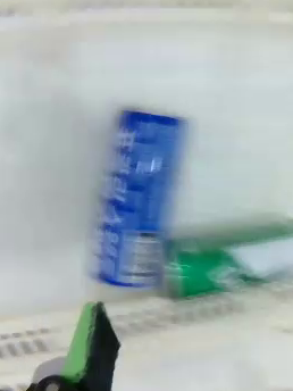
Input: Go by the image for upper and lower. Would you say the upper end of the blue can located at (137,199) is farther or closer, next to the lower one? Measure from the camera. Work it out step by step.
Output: Ends: upper (153,112); lower (122,287)
Axis, lower to upper (right, down, forward): x=0.18, y=-0.97, z=-0.15
Result: Closer.
